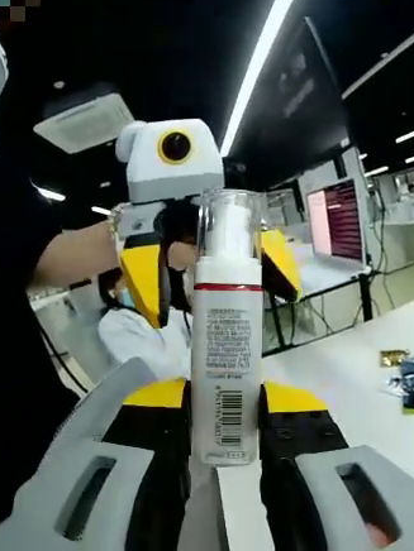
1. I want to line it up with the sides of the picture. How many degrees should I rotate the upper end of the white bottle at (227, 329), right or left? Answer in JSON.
{"turn": "left", "degrees": 1}
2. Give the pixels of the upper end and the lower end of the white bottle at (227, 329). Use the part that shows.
(229, 190) and (224, 466)
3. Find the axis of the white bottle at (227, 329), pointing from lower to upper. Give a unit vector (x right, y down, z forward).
(0.04, -0.98, 0.18)
